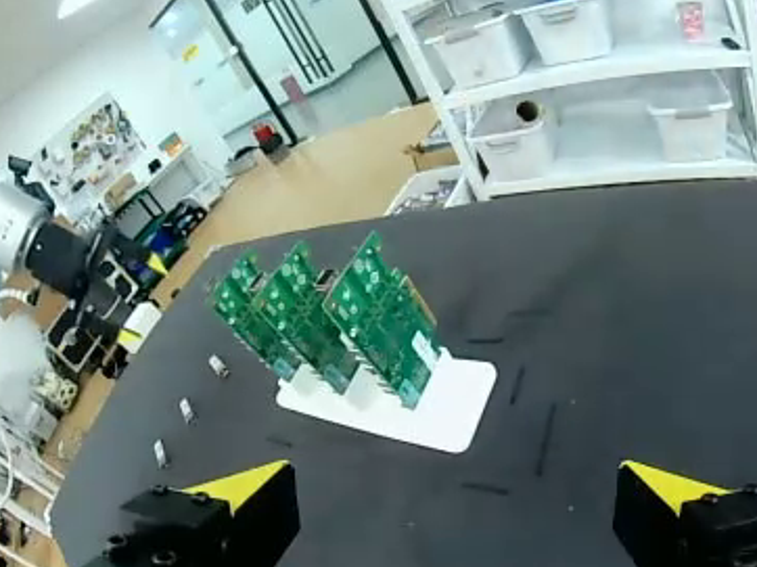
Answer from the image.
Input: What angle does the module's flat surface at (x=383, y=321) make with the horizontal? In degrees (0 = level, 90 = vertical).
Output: 86 deg
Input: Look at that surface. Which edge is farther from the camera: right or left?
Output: right
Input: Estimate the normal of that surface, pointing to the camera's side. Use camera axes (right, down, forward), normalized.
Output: (0.76, 0.07, -0.65)
